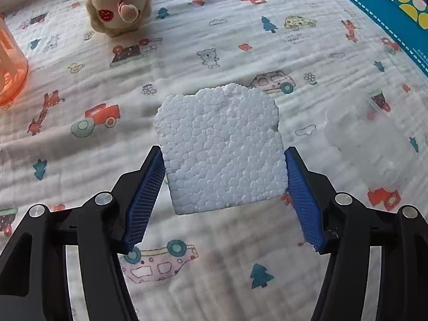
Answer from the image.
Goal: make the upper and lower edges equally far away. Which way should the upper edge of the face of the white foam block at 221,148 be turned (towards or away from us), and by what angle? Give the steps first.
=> Normal (right, down, forward): (0.05, -0.17, -0.98)
Result: Turn it 13° towards us.
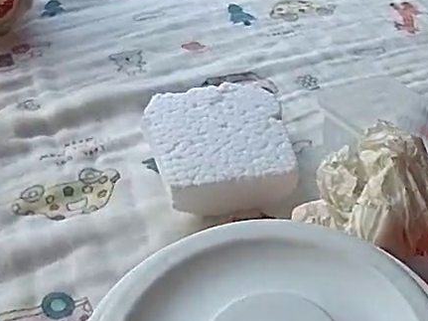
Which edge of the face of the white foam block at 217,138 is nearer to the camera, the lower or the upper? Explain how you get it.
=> Normal (right, down, forward): (0.06, -0.70, -0.72)
Result: Lower.
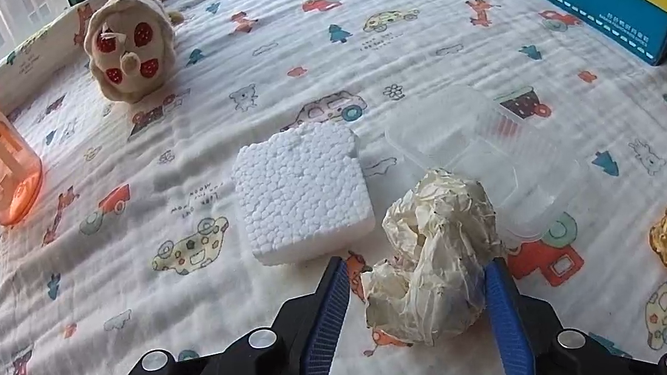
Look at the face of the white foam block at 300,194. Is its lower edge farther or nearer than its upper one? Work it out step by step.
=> Normal (right, down, forward): (-0.17, -0.50, -0.85)
Result: Nearer.
